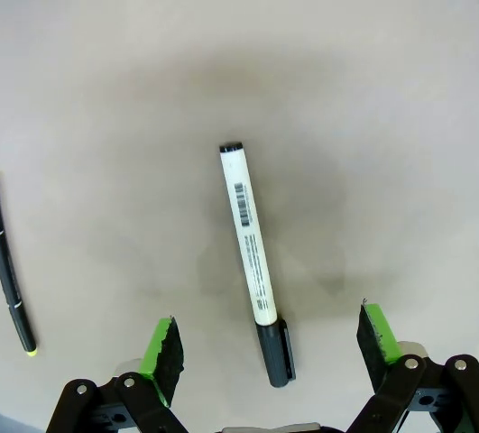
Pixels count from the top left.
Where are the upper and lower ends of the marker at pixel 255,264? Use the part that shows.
228,142 and 282,386
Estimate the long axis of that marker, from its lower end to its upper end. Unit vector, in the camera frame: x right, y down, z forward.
x=-0.21, y=-0.93, z=-0.29
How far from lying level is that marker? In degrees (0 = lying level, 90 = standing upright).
2 deg
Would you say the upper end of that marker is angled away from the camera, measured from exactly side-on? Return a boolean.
false
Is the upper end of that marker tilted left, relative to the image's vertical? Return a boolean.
true
